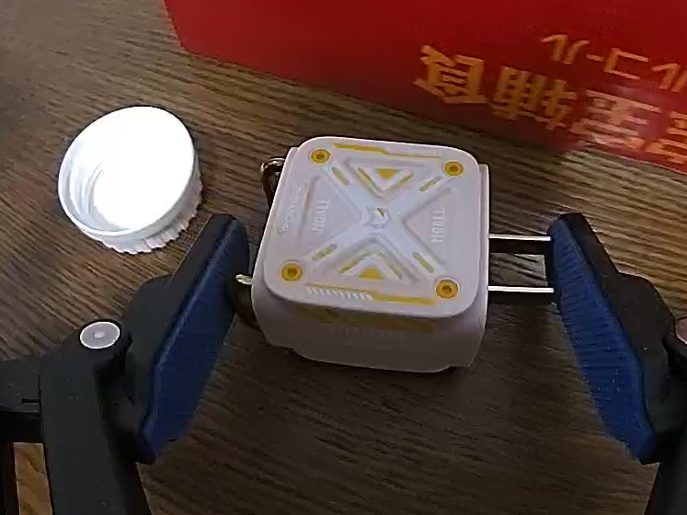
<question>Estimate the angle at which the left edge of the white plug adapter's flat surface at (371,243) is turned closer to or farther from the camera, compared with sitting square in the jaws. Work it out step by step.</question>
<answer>Normal (right, down, forward): [-0.07, -0.44, -0.89]
Line between the fingertips: [1.00, 0.02, -0.09]
Result: 0°</answer>
